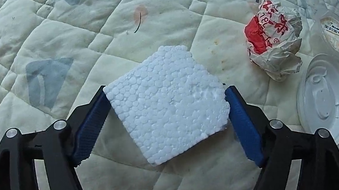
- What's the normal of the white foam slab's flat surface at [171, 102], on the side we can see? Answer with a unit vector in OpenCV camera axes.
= x=0.06, y=-0.23, z=-0.97
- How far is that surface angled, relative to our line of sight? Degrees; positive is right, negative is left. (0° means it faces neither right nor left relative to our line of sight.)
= 4
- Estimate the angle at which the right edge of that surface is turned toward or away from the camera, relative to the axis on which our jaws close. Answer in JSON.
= {"direction": "away", "degrees": 2}
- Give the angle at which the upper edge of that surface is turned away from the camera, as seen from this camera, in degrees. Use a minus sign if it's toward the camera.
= 11
